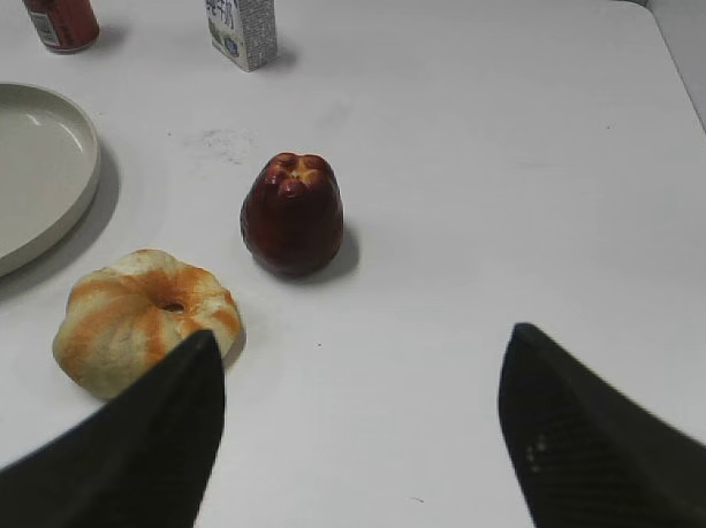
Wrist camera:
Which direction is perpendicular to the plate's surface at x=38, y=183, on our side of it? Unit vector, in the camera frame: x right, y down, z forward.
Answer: [-0.01, -0.56, -0.83]
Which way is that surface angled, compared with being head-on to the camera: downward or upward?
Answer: upward
